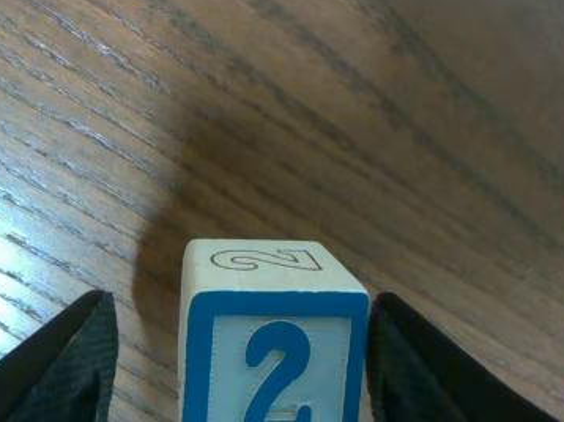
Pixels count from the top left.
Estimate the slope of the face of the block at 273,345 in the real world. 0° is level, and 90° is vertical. 1 degree
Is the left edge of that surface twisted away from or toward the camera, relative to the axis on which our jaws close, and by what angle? 6 degrees toward
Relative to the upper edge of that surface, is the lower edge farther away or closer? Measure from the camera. farther away
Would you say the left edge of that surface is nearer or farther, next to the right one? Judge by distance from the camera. nearer
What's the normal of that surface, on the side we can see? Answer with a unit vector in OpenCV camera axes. [0.19, 0.22, -0.96]
